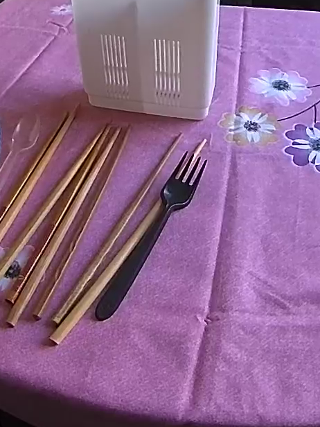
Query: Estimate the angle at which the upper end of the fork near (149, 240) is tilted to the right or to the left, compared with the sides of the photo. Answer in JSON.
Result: {"direction": "right", "degrees": 33}
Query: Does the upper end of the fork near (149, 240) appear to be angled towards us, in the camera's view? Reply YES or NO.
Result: NO
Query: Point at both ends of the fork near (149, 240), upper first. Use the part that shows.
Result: (200, 157) and (96, 319)
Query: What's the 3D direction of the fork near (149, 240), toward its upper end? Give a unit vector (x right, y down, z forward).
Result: [0.45, -0.74, 0.50]
